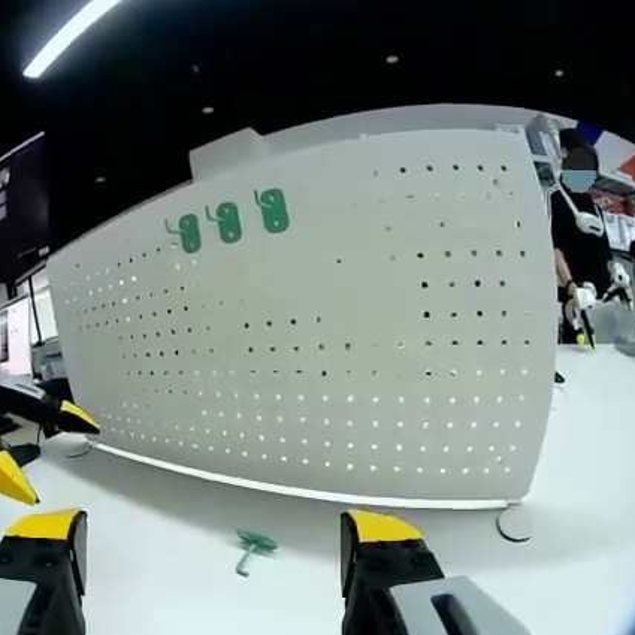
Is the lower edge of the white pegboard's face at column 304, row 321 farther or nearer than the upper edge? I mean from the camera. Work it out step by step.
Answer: Normal (right, down, forward): [-0.25, 0.13, -0.96]
Result: farther
